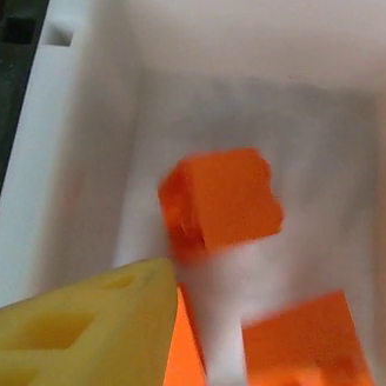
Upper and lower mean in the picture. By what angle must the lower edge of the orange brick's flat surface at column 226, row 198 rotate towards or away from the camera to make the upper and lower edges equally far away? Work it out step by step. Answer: Normal (right, down, forward): [0.03, -0.05, -1.00]
Result: Turn it away from the camera by 2 deg.
